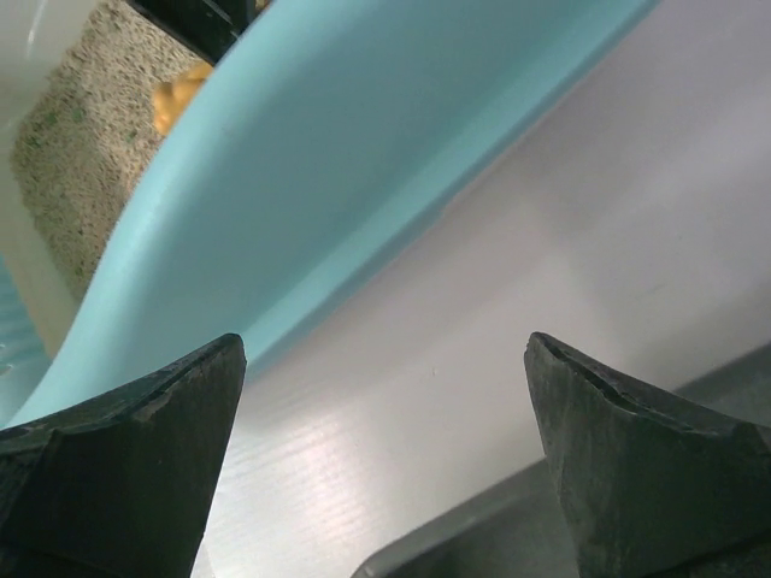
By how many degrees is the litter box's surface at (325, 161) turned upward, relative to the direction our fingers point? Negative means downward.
-4
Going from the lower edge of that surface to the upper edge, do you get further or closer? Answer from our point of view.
closer
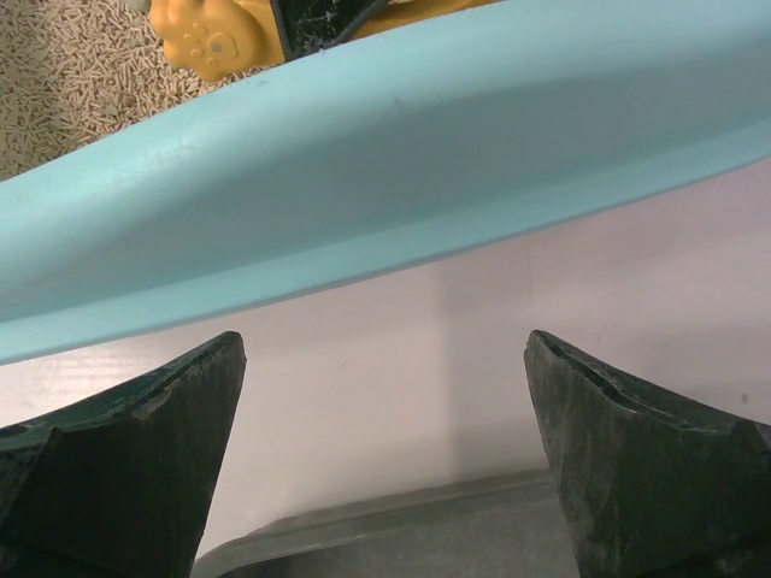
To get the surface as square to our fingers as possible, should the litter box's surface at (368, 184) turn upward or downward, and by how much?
turn it upward by 23 degrees
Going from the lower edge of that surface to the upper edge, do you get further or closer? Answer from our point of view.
closer
